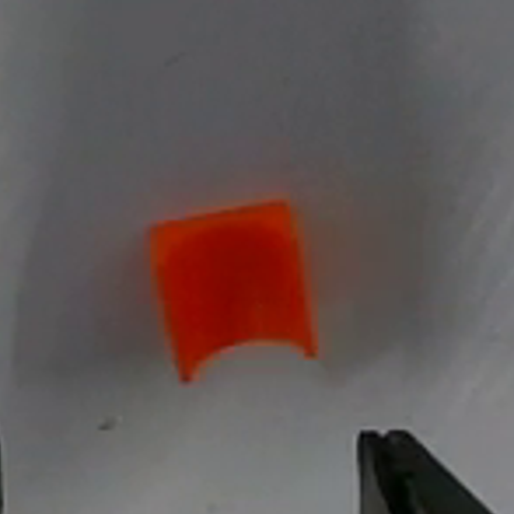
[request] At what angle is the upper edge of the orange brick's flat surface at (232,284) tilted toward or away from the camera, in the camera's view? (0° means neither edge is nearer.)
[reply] 19 degrees toward
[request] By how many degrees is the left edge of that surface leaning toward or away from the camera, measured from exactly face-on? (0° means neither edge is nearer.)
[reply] 1 degree toward
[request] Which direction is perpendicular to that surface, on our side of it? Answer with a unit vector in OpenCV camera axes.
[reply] [0.04, 0.31, -0.95]
